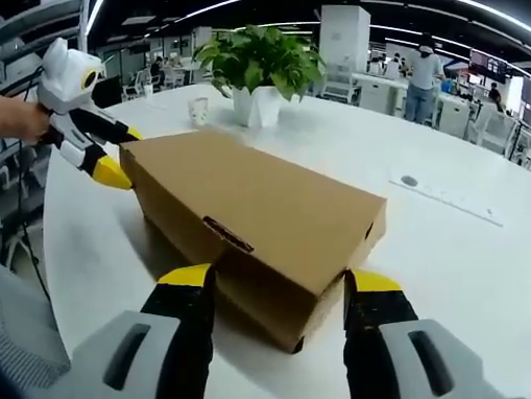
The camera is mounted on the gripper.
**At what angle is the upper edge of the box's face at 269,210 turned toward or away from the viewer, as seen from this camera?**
50° away

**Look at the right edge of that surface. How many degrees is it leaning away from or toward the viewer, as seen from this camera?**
4° away

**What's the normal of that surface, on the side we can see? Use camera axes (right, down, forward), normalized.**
[0.03, -0.79, -0.61]

